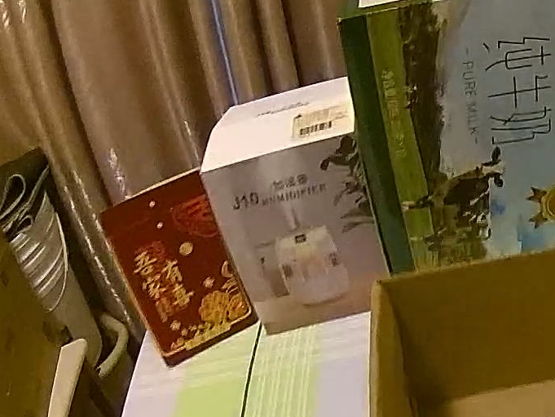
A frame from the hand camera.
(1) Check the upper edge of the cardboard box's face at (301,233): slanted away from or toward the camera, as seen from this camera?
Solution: Toward.
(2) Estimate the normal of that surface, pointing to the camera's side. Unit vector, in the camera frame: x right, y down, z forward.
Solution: (-0.09, 0.52, -0.85)
